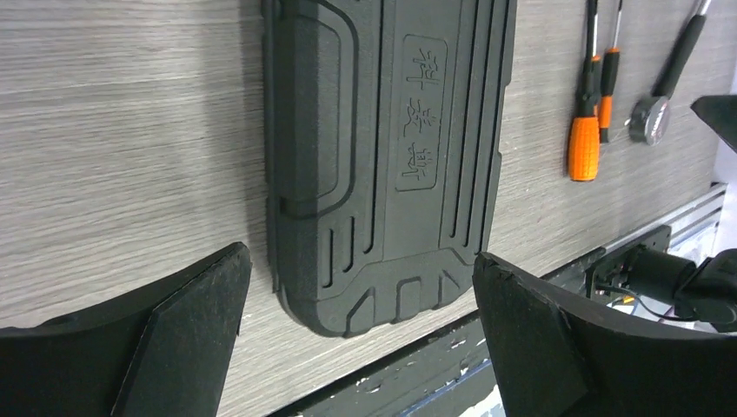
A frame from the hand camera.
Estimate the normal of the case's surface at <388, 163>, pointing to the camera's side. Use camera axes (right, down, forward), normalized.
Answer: (0.51, 0.22, -0.83)
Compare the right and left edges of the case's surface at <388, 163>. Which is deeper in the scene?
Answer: right
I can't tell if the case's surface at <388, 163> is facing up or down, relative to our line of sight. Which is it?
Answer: down
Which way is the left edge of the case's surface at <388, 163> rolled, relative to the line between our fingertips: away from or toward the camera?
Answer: toward
